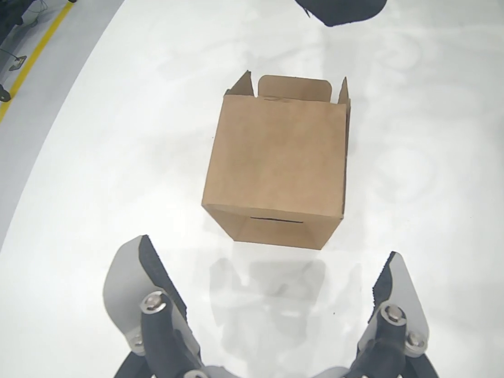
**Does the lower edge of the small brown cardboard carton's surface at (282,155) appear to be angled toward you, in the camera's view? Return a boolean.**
true

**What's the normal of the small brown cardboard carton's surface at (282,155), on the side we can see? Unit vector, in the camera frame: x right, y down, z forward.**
x=-0.13, y=-0.47, z=-0.87

